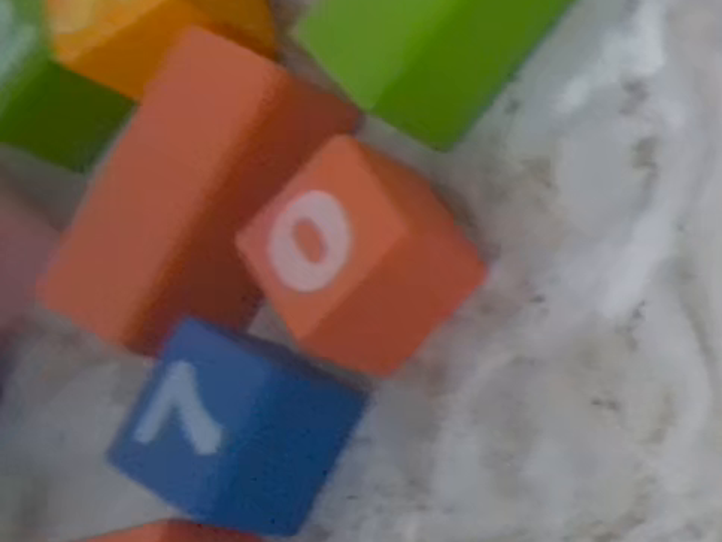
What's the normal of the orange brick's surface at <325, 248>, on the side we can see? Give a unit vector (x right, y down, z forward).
x=-0.78, y=-0.34, z=-0.53
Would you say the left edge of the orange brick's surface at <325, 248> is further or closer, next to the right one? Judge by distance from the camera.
further
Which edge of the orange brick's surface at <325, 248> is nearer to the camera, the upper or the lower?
the lower edge
